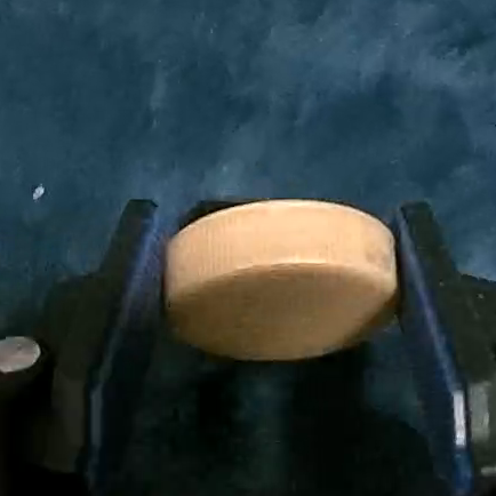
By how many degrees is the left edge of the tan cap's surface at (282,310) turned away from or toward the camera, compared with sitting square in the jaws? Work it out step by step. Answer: Normal (right, down, forward): x=0.00, y=0.79, z=-0.61
Line between the fingertips: x=1.00, y=0.01, z=-0.04
Result: 2 deg toward
